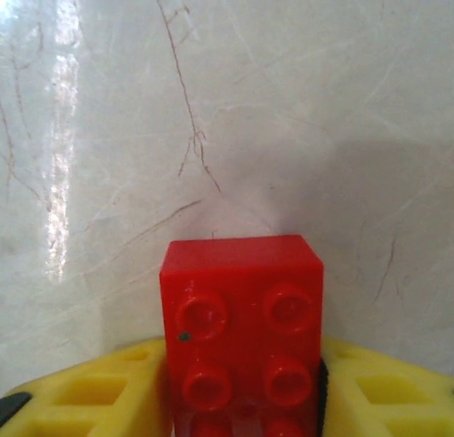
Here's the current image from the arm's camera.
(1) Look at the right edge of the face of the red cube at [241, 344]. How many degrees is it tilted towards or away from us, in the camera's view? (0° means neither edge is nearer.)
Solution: 5 degrees away
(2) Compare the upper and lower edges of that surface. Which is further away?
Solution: Lower
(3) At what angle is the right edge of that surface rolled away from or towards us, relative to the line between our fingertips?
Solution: 4 degrees away
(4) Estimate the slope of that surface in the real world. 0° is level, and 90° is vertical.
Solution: 3 degrees
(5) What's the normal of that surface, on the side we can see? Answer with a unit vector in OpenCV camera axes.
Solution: [0.03, 0.22, -0.98]
